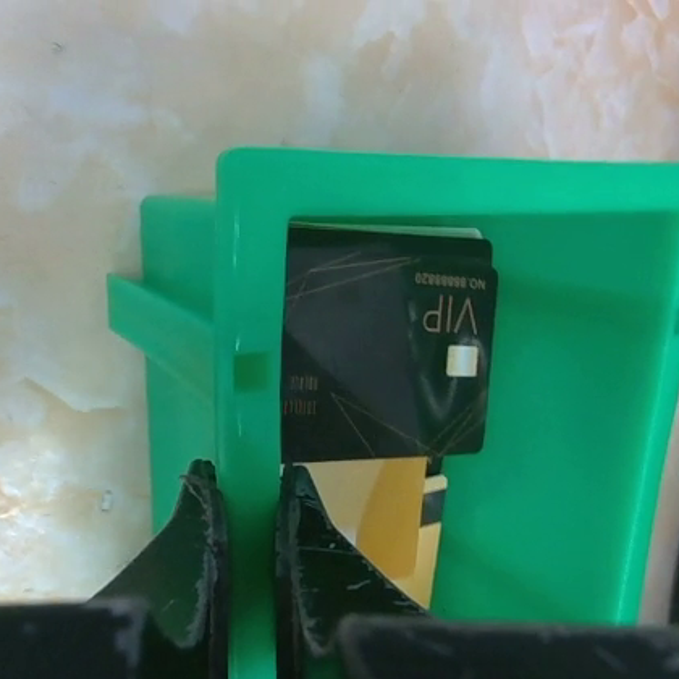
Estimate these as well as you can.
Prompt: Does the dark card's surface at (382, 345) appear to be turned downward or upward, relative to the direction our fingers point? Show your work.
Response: Normal (right, down, forward): x=0.52, y=0.13, z=-0.85
Fingers: x=-0.08, y=-0.72, z=0.69
Result: up

